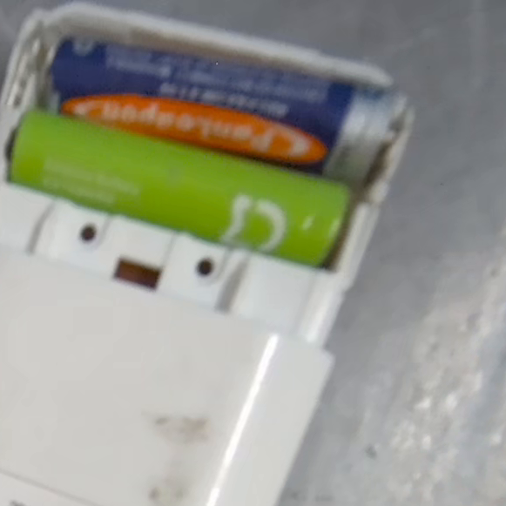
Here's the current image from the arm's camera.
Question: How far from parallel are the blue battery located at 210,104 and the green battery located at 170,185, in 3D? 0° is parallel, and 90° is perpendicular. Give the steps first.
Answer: Ends: right 389,140; left 48,70
Axis, left to right (right, down, forward): x=0.95, y=0.30, z=0.07
Other ends: right 341,232; left 12,141
Other axis, left to right: x=0.94, y=0.33, z=0.09
Result: 2 deg.

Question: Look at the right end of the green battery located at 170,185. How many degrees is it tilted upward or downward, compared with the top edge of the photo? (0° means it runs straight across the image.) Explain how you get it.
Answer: Ends: right 341,232; left 12,141
Result: 15 deg downward.

